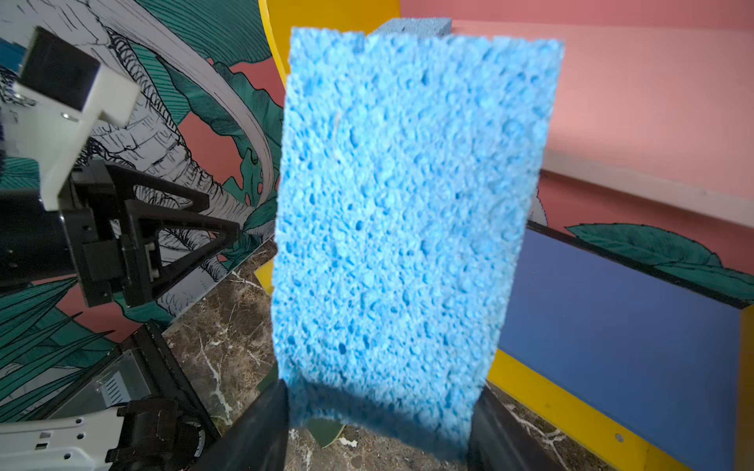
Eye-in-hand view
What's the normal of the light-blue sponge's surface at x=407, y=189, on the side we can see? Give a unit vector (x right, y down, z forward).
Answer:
x=-0.21, y=0.15, z=-0.97
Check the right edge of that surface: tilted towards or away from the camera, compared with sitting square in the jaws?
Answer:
towards
